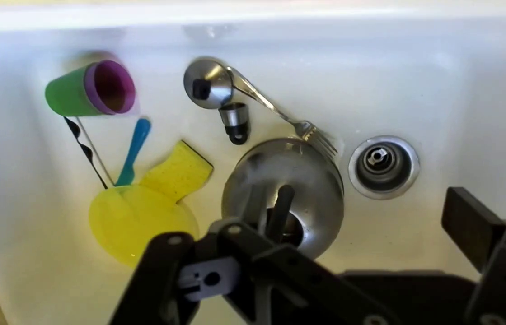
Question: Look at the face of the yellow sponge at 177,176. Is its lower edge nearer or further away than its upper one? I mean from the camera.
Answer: further away

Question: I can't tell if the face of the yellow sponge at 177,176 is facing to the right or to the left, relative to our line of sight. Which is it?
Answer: left

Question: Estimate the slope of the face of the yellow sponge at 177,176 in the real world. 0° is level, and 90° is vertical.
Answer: 2 deg

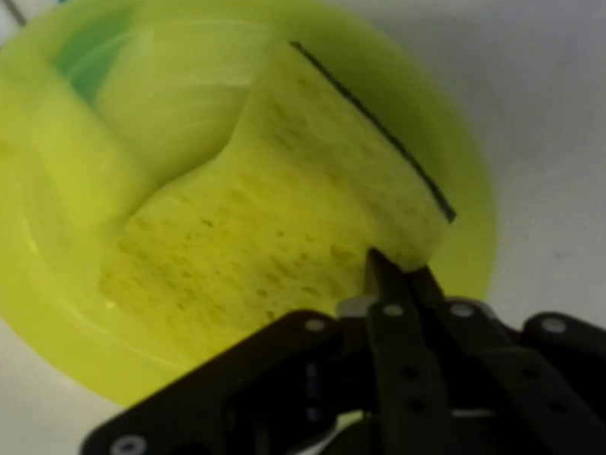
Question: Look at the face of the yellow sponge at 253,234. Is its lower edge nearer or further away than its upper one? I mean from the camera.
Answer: further away

